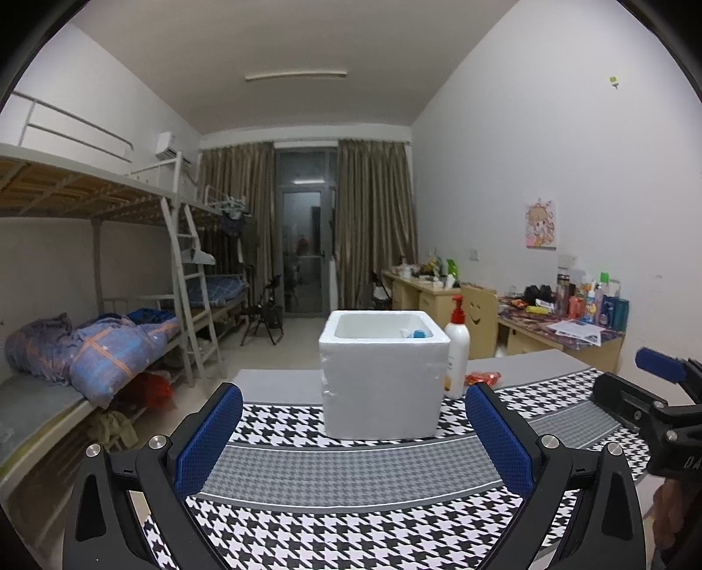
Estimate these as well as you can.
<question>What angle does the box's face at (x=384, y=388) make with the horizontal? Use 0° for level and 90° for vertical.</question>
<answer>90 degrees</answer>
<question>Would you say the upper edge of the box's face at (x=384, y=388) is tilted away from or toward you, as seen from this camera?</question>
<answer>Toward</answer>
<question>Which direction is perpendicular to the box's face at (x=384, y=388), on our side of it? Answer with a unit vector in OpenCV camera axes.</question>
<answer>(-0.04, 0.13, -0.99)</answer>
